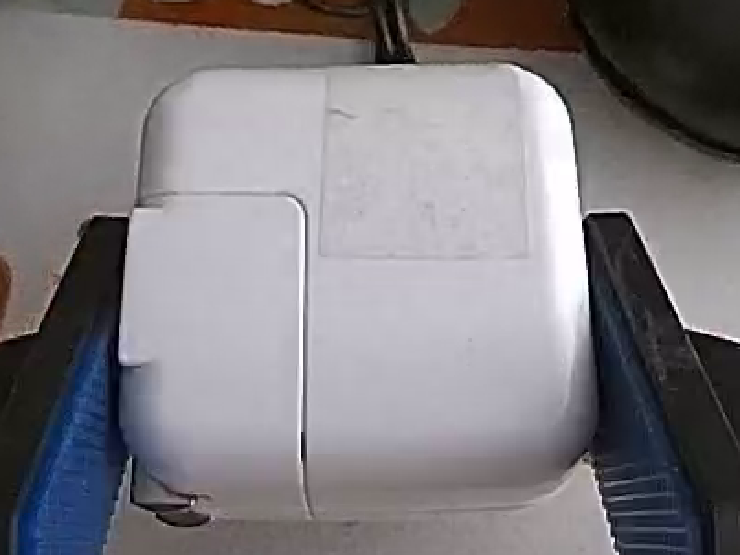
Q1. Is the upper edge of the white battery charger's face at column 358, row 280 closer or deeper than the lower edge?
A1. deeper

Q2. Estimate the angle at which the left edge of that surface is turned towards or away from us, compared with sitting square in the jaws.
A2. 2° away

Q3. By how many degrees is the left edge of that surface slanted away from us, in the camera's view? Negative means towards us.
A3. 2

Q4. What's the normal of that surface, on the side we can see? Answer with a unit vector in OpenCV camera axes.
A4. [-0.02, -0.33, -0.95]

